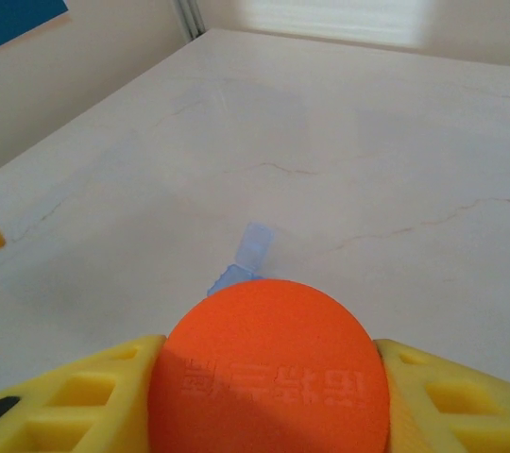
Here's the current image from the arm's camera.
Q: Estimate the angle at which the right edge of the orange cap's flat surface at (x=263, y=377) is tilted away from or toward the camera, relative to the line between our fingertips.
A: Toward the camera by 1 degree
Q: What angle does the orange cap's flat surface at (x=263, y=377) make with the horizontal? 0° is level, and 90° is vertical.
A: 14 degrees
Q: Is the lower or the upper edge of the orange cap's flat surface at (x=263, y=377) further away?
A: The upper edge
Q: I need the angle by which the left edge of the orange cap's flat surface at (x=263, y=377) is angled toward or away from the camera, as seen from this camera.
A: Away from the camera by 1 degree
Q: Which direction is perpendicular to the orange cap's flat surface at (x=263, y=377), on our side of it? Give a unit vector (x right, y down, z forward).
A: [-0.04, -0.54, -0.84]
